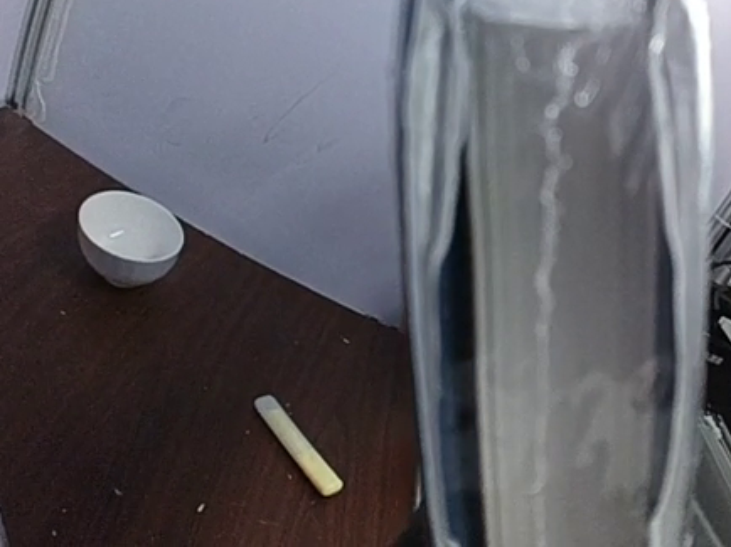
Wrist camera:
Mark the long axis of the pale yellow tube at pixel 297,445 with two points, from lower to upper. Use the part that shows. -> 337,492 and 260,396
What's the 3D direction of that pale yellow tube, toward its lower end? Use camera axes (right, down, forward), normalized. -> (0.60, 0.60, -0.53)
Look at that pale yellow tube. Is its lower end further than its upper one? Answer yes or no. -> No.
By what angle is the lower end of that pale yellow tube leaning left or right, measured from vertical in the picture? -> 39° right.
